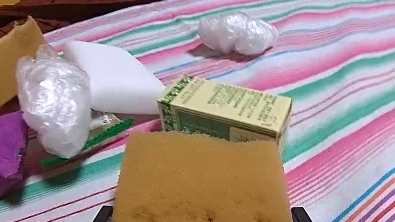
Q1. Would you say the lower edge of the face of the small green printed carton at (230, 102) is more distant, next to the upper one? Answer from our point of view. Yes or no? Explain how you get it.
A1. Normal (right, down, forward): [-0.07, -0.76, -0.64]
Result: no

